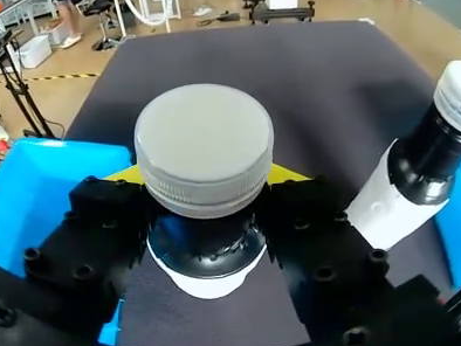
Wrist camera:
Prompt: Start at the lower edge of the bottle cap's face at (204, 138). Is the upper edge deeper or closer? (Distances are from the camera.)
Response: deeper

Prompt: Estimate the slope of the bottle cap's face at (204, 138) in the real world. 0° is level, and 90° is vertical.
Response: 9°

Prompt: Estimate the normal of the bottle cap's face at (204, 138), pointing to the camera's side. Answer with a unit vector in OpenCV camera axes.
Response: x=0.06, y=-0.44, z=-0.90

